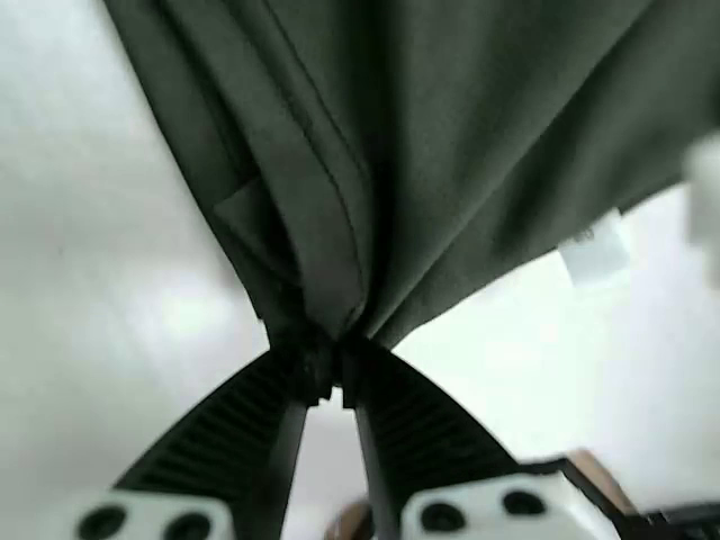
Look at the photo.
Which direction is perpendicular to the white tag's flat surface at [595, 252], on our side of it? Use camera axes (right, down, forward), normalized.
[0.04, 0.48, -0.88]

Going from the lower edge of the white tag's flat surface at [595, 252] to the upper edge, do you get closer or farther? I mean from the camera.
Closer

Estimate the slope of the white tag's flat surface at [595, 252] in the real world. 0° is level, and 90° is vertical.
1 degree

